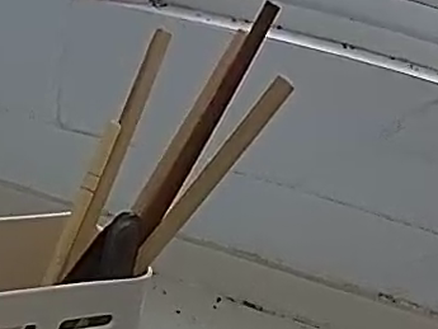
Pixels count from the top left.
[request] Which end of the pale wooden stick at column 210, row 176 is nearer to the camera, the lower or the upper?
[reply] upper
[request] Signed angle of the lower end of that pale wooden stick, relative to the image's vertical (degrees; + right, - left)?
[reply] -39
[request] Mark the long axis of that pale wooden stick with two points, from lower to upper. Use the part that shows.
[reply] column 132, row 270 and column 287, row 80
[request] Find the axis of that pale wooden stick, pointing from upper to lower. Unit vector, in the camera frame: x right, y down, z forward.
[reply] [-0.62, 0.74, 0.25]
